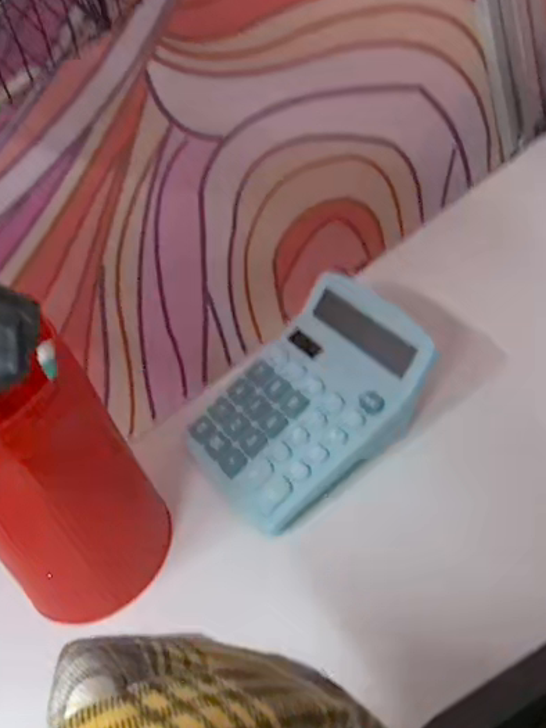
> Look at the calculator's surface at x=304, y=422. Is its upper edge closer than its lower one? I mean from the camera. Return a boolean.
False
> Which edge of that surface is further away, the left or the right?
Left.
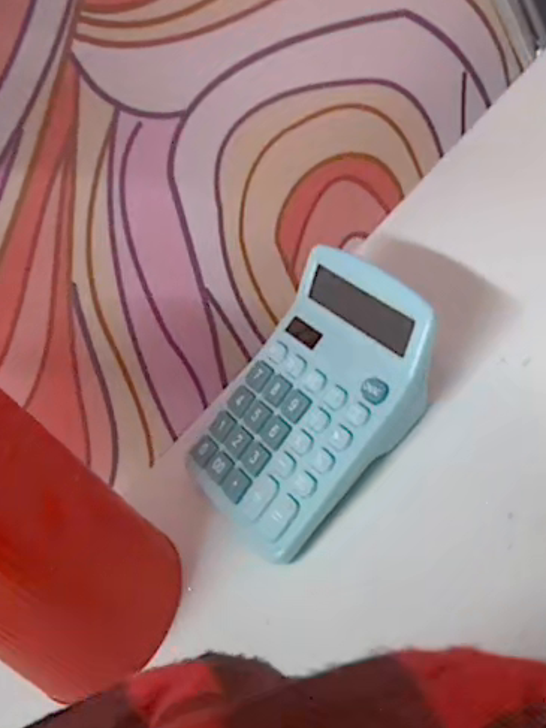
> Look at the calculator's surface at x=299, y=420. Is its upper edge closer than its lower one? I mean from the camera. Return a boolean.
False
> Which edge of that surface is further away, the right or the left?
Left.
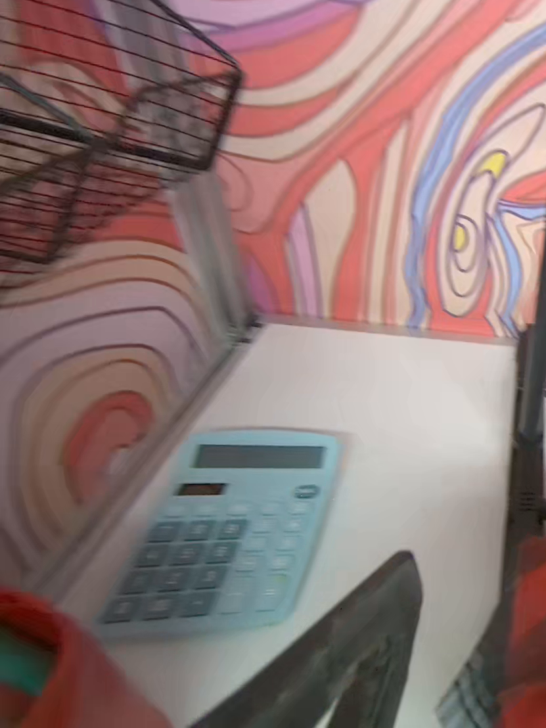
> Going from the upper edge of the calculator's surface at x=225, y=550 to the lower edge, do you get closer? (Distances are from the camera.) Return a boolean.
True
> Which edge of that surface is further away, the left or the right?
Left.
